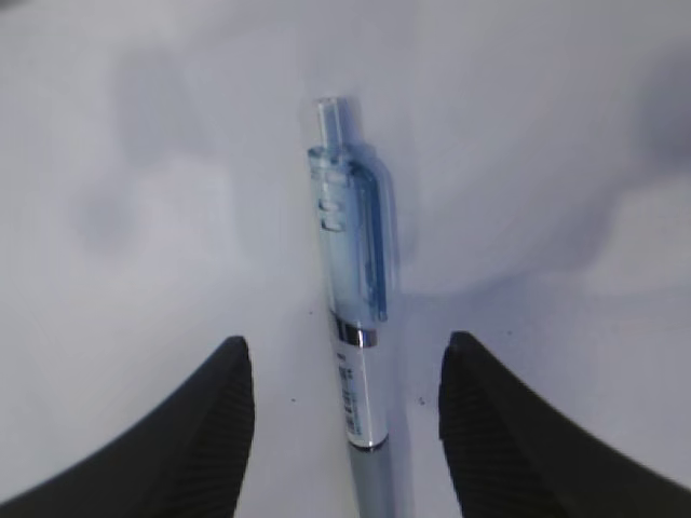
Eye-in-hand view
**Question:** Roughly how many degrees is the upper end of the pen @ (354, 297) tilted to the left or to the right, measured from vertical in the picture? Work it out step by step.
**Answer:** Ends: upper (333, 97); lower (377, 517)
Result: 6 degrees left.

